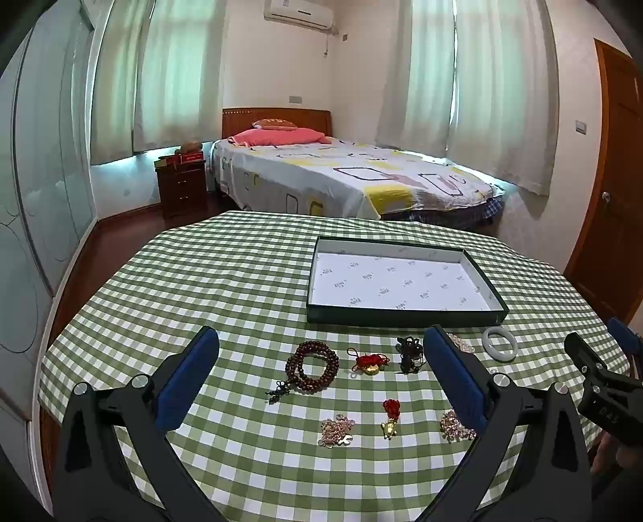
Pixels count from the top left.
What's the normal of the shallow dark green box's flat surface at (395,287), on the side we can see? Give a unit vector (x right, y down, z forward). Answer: x=0.05, y=-0.85, z=-0.52
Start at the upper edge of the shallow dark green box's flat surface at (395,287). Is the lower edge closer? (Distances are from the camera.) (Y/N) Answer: Y
